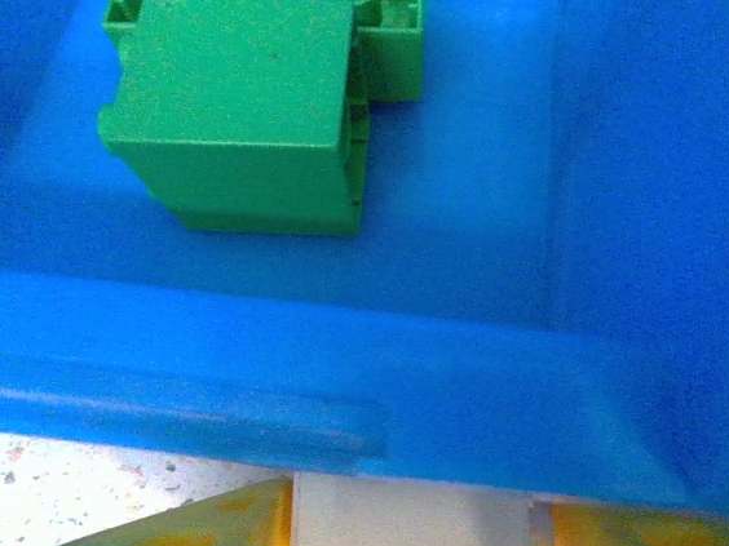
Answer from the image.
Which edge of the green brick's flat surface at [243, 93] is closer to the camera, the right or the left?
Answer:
the right edge
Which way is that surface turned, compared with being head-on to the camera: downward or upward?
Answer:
upward
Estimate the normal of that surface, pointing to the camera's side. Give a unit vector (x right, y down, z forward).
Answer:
[-0.09, -0.37, -0.93]
